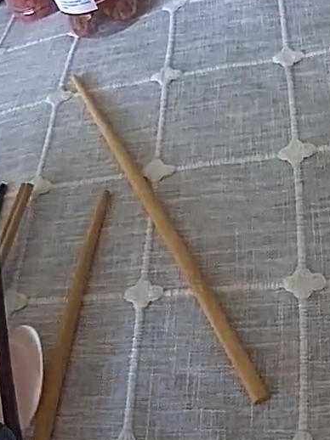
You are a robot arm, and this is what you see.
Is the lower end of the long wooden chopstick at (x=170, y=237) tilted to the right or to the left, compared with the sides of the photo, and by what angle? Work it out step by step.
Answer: Ends: lower (x=265, y=401); upper (x=74, y=73)
Result: right by 30 degrees
